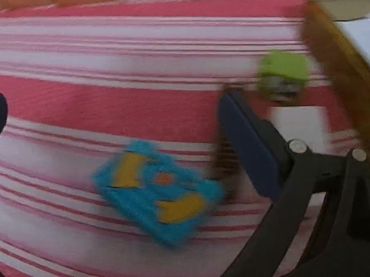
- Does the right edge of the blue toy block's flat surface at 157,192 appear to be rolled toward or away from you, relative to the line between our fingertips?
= toward me
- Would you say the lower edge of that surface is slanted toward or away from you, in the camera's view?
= toward me
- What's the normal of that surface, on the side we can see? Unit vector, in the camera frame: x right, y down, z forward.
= [0.06, -0.53, -0.84]
